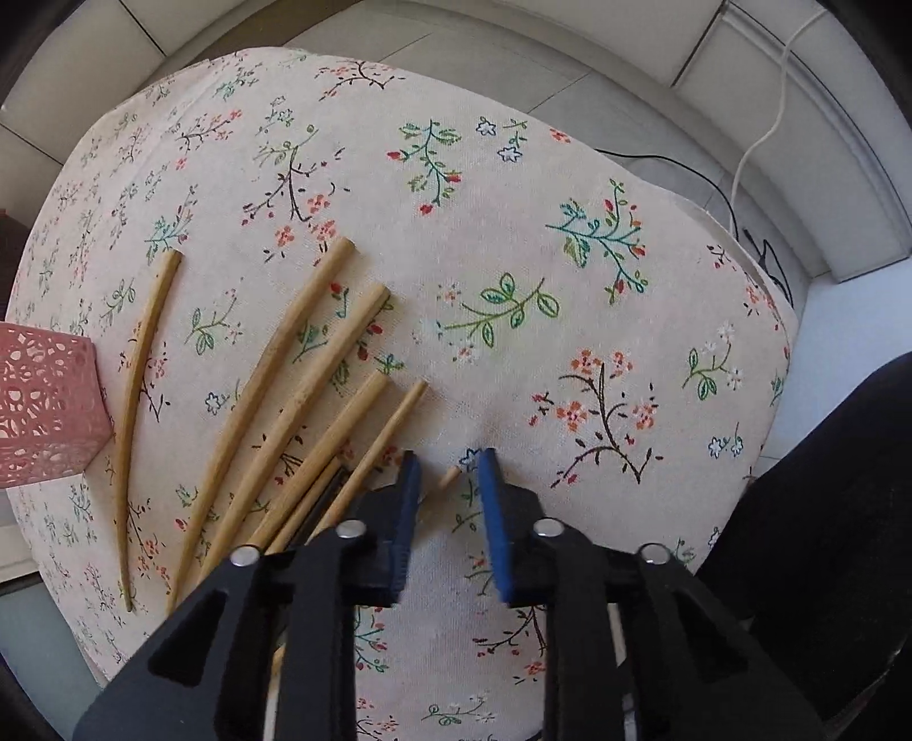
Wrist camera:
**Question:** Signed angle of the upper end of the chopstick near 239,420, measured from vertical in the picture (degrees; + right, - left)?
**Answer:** 26

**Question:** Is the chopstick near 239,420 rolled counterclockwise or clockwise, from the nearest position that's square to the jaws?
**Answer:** Clockwise.

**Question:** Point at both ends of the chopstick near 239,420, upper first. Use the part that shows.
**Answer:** 349,240 and 170,614

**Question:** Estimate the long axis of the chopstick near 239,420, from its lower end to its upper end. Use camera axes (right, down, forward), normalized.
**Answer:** x=0.54, y=-0.84, z=0.07

